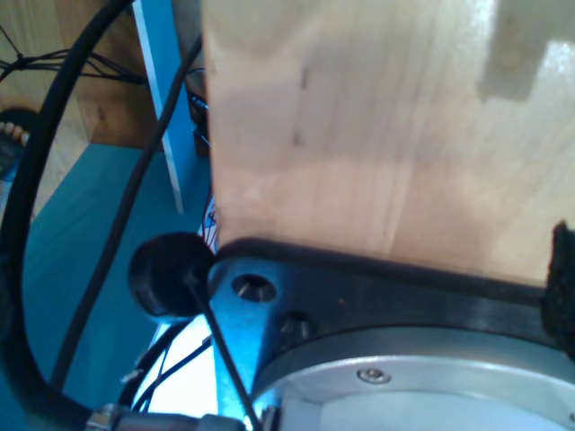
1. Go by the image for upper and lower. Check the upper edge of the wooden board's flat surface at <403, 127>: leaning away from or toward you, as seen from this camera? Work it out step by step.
Normal (right, down, forward): [-0.17, 0.68, -0.71]
Result: Toward
